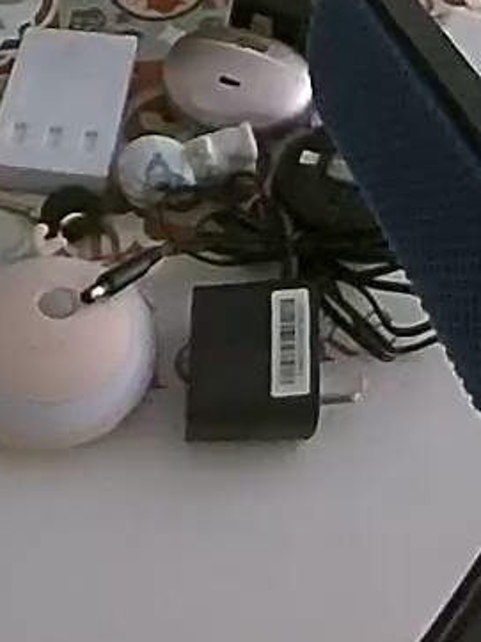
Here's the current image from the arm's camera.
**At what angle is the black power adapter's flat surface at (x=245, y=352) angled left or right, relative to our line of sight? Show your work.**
Normal (right, down, forward): [0.01, -0.36, -0.93]
Result: 1° right.

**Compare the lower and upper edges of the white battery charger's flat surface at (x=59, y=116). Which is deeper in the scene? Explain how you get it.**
Normal (right, down, forward): [0.10, -0.48, -0.87]
Result: The upper edge.

